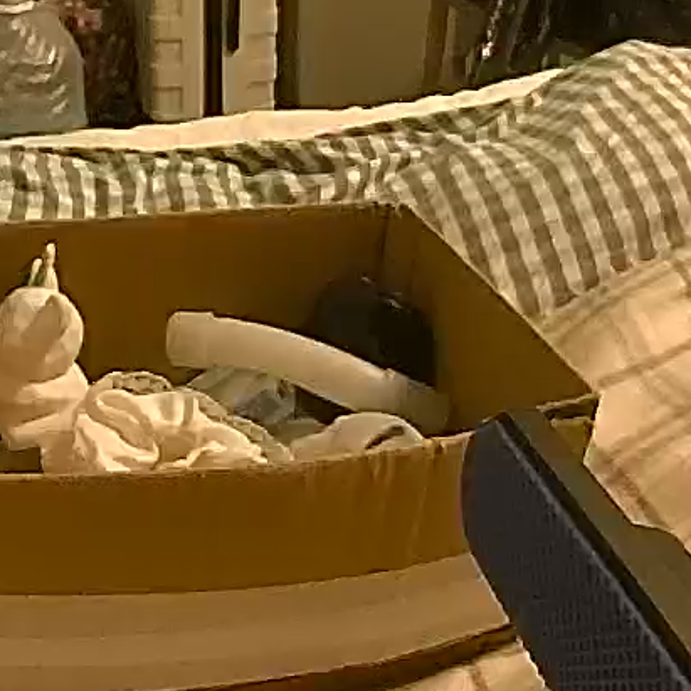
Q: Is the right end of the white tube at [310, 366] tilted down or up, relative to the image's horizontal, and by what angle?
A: down by 18 degrees
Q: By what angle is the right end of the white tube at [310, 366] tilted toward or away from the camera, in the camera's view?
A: toward by 4 degrees
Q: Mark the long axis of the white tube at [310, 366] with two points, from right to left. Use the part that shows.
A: [451, 411] and [168, 320]
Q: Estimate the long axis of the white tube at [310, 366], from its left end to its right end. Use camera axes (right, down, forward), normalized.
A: x=0.95, y=0.31, z=-0.04
